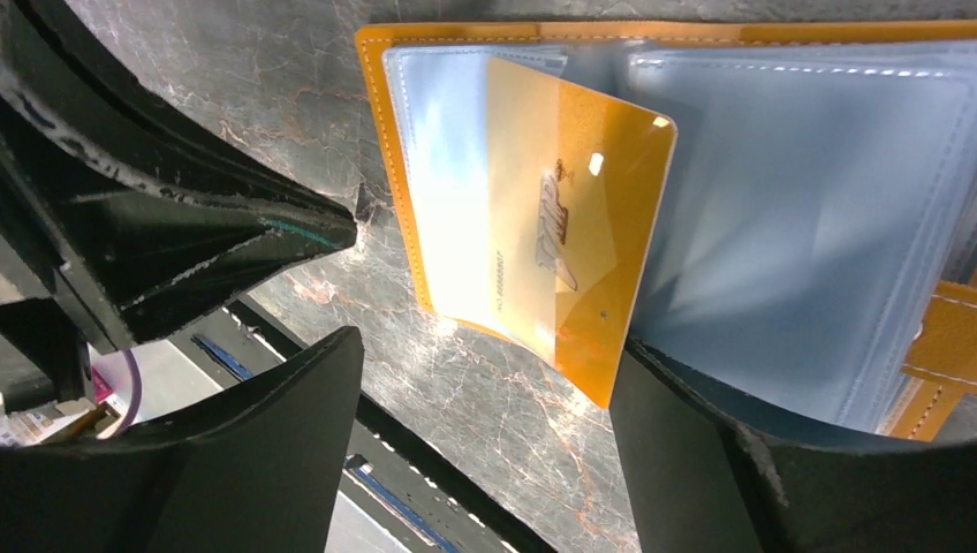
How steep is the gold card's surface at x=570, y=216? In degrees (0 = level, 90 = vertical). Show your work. Normal (right, down, forward): [-0.78, 0.38, -0.50]
Up: [-0.51, 0.51, -0.69]
Result: 21 deg
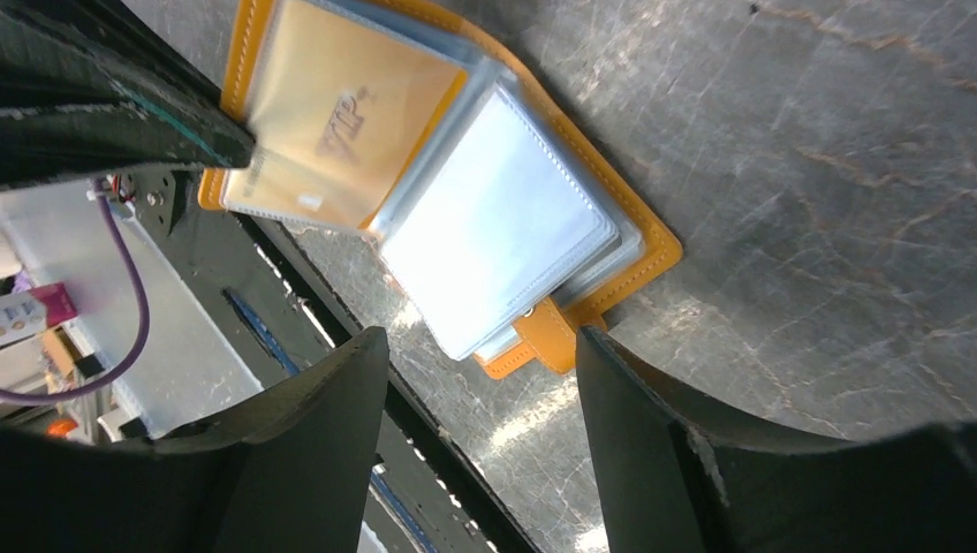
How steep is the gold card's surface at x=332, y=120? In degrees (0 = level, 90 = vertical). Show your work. Normal (right, down, forward): [0.26, 0.82, -0.51]
Up: [-0.56, 0.37, -0.74]
Result: 58 deg
